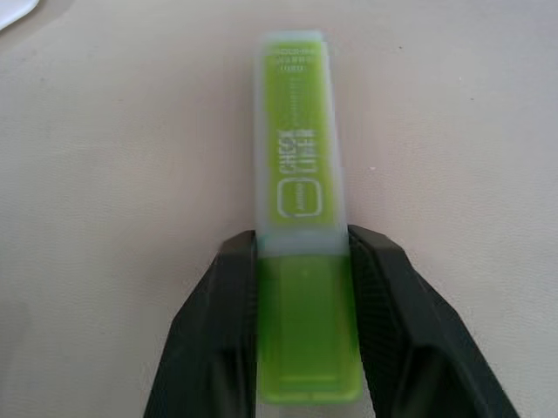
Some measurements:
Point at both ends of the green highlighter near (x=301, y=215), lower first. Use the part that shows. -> (x=315, y=403) and (x=288, y=31)
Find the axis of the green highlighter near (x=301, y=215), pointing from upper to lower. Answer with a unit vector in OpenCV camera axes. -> [0.05, 0.95, -0.31]
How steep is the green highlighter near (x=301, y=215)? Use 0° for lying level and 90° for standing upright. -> 4 degrees
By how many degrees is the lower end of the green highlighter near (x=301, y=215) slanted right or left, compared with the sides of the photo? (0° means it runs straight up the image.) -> Right by 4 degrees
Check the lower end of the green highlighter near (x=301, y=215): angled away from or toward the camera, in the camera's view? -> Toward
